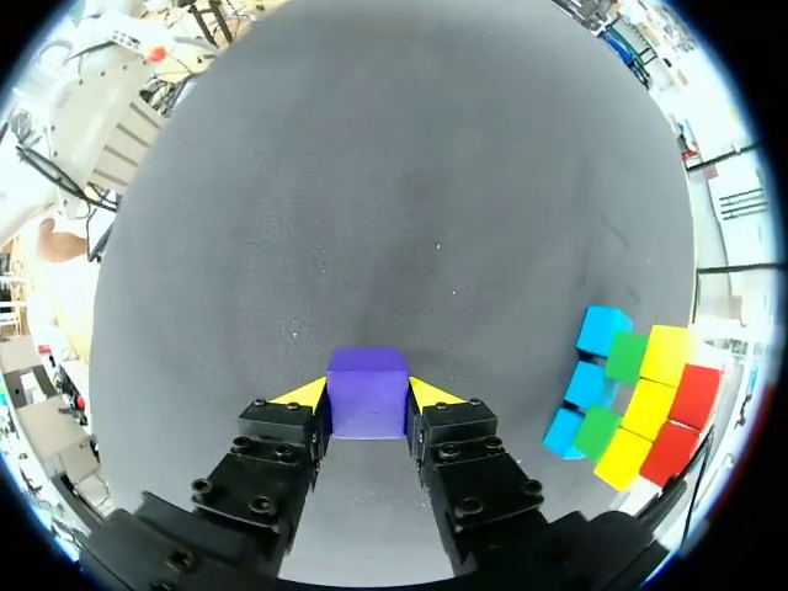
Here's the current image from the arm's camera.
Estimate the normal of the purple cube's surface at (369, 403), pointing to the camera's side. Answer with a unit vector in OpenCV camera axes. x=0.09, y=0.13, z=-0.99
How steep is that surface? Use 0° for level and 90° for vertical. 6°.
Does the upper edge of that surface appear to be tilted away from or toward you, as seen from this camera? Toward.
